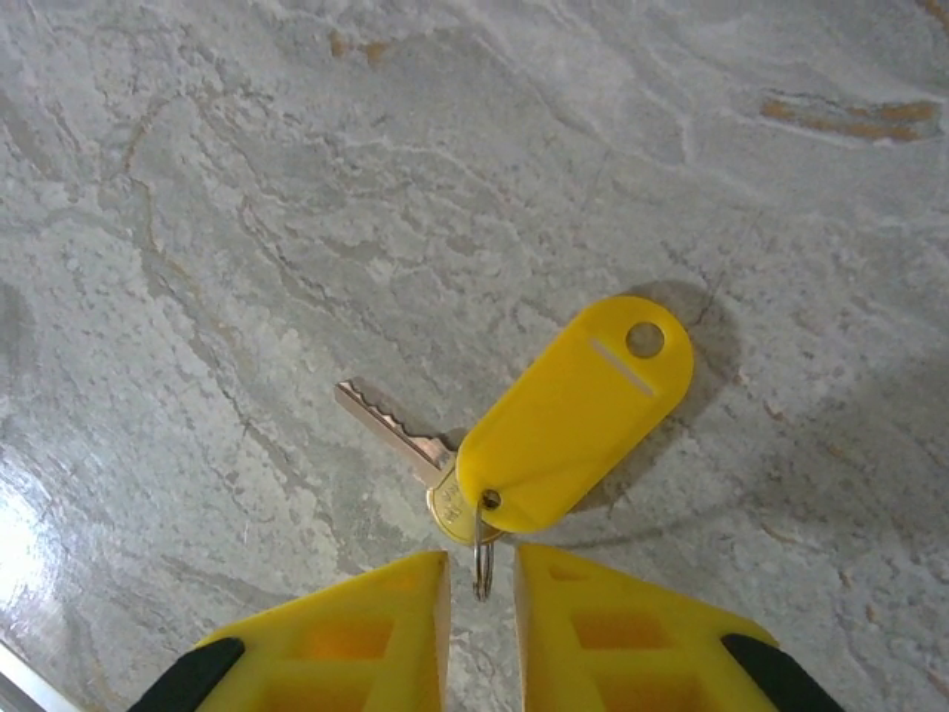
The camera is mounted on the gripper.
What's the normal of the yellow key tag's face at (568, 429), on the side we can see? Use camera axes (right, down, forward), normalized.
x=-0.18, y=0.09, z=-0.98
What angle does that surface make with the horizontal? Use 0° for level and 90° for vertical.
5 degrees
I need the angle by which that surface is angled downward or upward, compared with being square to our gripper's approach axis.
up by 20 degrees
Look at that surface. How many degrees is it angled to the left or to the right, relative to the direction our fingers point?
left by 11 degrees
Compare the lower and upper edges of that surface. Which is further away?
lower
